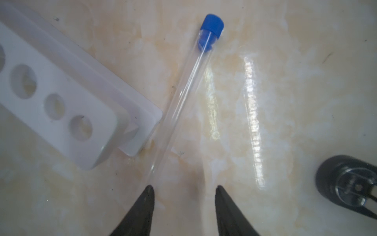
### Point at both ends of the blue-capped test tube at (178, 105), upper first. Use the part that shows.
(215, 15) and (144, 189)

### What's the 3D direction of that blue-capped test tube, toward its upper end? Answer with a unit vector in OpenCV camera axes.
(0.41, -0.91, -0.11)

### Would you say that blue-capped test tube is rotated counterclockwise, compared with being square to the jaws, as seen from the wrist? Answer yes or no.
no

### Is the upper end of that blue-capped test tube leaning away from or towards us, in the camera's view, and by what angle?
5° towards

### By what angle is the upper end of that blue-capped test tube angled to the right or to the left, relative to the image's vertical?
22° right

